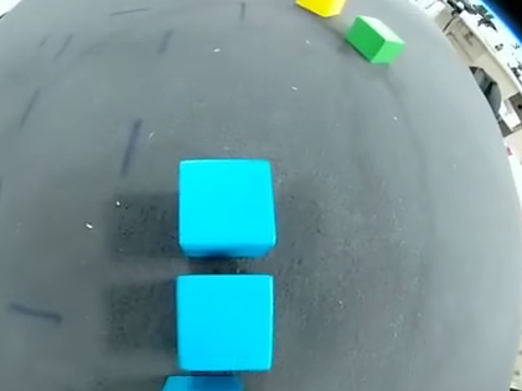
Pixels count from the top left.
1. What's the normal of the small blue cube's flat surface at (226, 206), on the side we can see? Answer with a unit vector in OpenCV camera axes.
(0.22, -0.33, -0.92)
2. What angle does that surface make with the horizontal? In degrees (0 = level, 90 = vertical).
1°
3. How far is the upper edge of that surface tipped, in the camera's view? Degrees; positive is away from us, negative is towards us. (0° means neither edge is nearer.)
17
